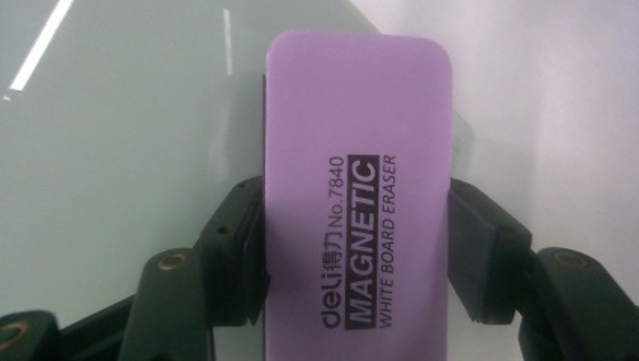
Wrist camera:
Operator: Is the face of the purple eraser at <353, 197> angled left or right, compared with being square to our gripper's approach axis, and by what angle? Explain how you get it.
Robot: Normal (right, down, forward): (0.07, -0.04, -1.00)
Fingers: (0.00, -0.32, 0.95)
Result: Right by 5°.
